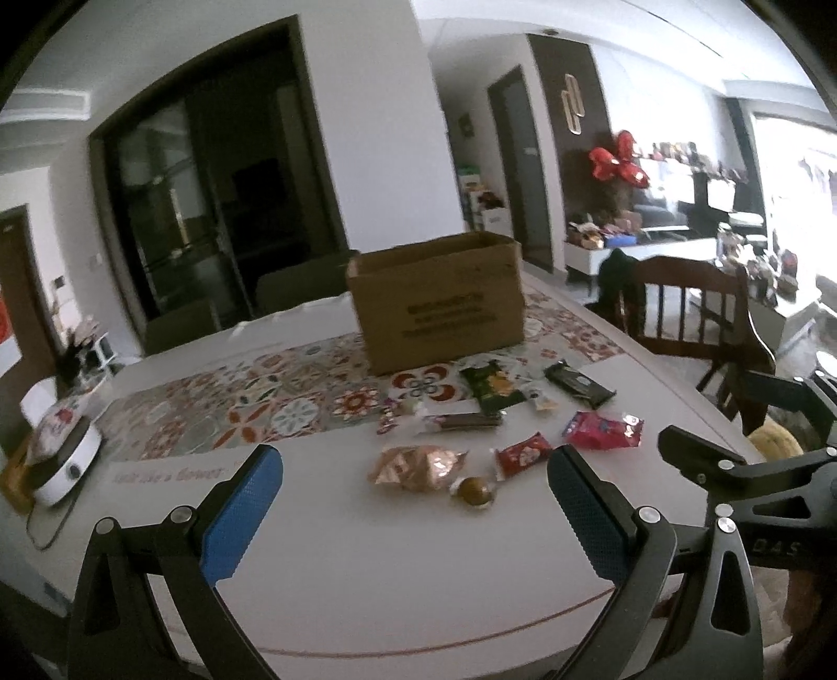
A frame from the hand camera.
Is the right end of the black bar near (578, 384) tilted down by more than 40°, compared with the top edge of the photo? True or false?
false
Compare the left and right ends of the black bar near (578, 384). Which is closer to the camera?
right
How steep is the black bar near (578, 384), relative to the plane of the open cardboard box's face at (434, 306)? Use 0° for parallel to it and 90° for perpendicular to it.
71°
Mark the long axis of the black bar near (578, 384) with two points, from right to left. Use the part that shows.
(610, 404) and (546, 365)
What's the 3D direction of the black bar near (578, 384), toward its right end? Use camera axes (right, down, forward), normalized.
x=0.42, y=0.34, z=-0.84
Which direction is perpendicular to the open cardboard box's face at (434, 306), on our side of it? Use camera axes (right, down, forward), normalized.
x=0.12, y=0.45, z=-0.89
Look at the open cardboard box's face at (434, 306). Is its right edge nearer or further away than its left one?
further away
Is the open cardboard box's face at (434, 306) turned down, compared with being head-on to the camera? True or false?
true
